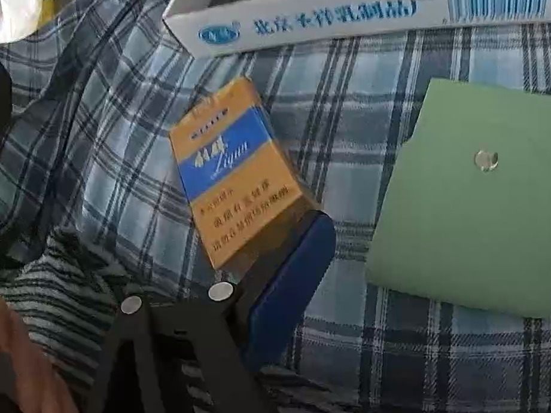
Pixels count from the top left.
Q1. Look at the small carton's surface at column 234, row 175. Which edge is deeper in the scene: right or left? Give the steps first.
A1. Normal (right, down, forward): (-0.48, -0.34, -0.81)
Result: The left edge

